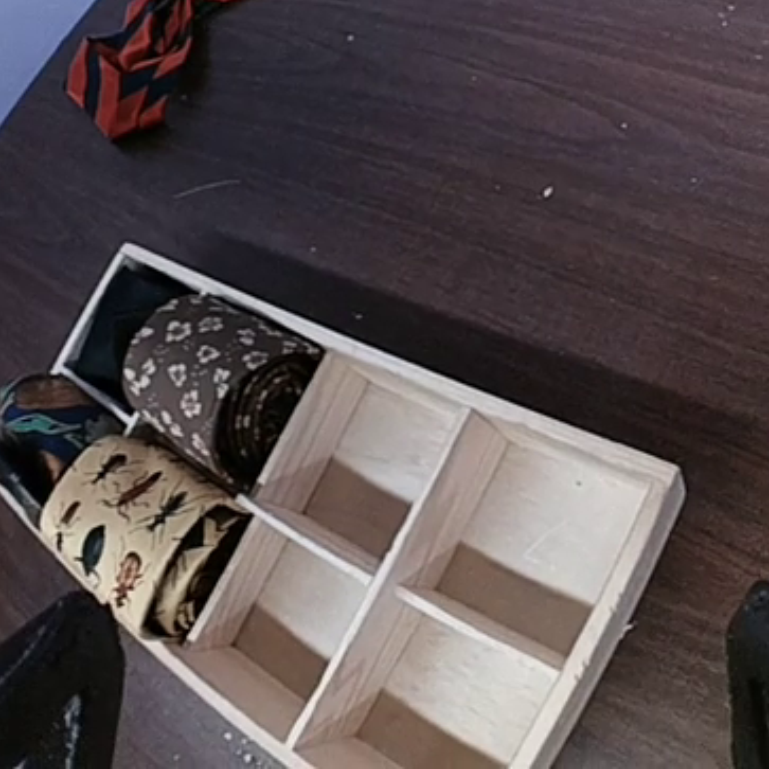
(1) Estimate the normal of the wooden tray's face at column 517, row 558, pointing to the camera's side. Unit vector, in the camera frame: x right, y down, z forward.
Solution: [-0.43, -0.30, -0.85]
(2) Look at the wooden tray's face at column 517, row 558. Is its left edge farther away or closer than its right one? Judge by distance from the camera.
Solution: farther away
